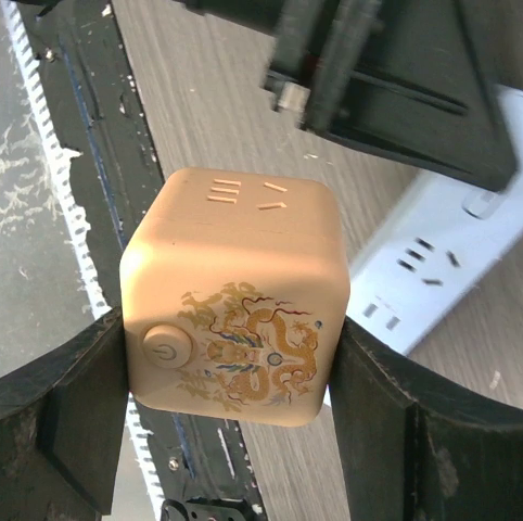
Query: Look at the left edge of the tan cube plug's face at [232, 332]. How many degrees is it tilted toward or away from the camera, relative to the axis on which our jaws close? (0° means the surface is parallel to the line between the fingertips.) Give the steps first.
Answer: Normal (right, down, forward): x=-0.05, y=0.46, z=-0.88
Line between the fingertips: x=1.00, y=0.00, z=0.05
Result: Away from the camera by 5°.
